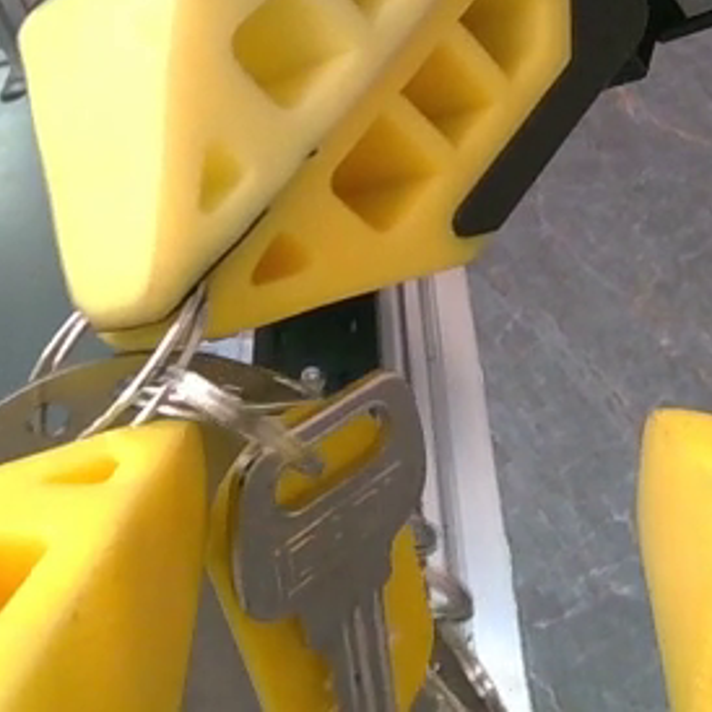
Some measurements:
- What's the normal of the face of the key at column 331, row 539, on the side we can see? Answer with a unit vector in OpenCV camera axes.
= [0.69, 0.26, -0.68]
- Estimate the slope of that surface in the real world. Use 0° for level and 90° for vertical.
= 78 degrees
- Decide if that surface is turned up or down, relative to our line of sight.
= down
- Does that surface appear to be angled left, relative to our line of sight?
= no
